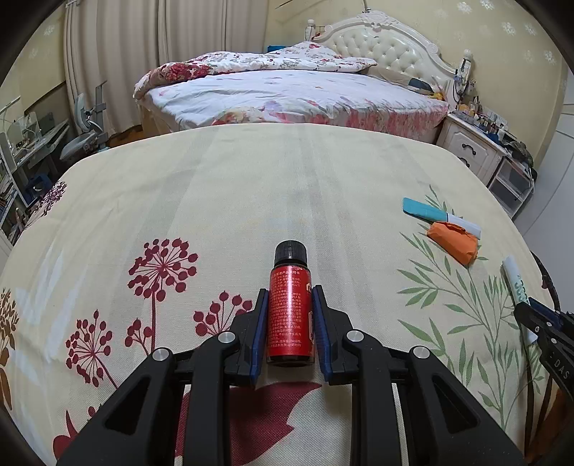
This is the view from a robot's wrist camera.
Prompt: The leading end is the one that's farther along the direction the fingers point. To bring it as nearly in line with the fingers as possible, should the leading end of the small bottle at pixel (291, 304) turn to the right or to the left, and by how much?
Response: 0 degrees.

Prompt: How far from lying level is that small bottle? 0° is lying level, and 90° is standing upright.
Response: 2 degrees.

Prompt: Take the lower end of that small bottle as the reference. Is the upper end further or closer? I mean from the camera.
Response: Further.

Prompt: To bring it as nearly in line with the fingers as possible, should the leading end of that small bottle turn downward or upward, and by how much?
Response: Turn it 32 degrees down.

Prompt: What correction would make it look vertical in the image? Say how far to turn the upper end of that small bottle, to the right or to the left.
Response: 0 degrees.

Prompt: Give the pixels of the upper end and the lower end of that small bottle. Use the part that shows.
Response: (291, 240) and (291, 366)

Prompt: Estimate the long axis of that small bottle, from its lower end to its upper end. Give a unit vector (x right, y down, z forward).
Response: (0.01, -0.72, 0.70)

